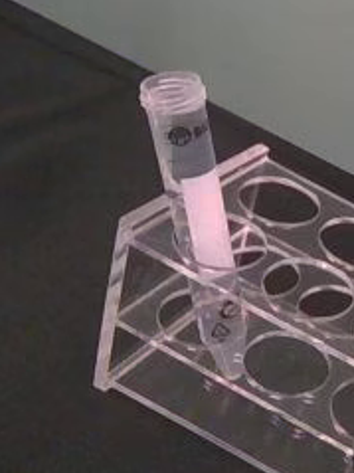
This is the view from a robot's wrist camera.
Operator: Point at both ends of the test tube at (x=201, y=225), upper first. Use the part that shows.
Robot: (x=172, y=72) and (x=231, y=379)
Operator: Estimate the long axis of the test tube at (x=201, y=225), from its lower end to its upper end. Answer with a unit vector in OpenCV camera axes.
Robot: (-0.18, -0.83, -0.54)
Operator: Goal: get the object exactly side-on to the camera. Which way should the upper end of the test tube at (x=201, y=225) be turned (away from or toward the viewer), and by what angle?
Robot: turn it away from the viewer by 33°
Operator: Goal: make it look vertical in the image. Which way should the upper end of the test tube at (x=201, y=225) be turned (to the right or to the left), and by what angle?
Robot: turn it right by 11°
